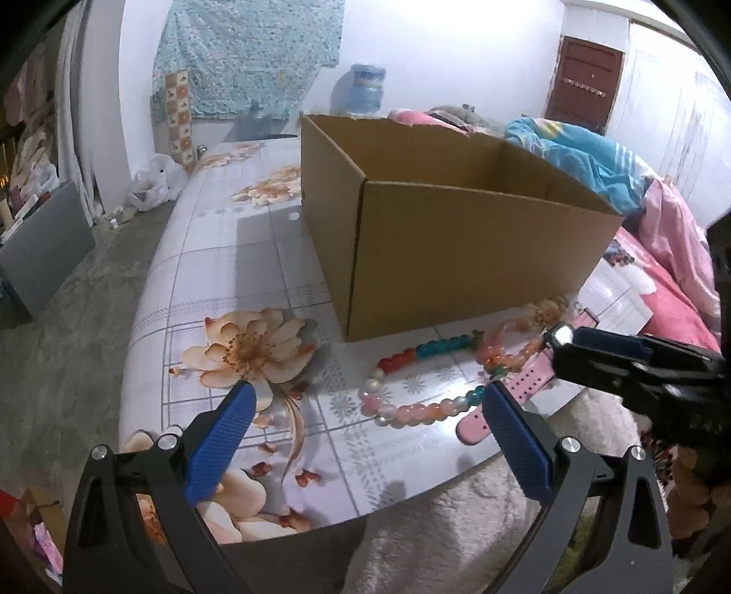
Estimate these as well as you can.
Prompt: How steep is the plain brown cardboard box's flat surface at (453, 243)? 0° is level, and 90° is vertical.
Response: 88°

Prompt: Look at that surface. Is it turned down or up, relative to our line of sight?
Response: Down

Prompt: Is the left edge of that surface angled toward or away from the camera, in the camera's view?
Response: Toward

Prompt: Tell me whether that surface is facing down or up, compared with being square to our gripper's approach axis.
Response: Down

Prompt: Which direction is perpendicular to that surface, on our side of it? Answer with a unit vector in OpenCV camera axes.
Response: [0.29, 0.71, -0.64]

